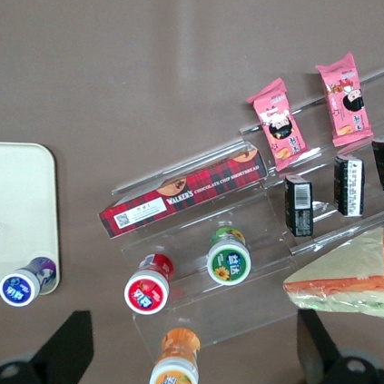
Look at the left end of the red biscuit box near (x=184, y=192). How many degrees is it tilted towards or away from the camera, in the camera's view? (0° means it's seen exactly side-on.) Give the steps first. Ends: left (x=104, y=227); right (x=262, y=159)
Axis, right to left (right, down, forward): (-0.91, 0.39, 0.15)
Result: away by 10°
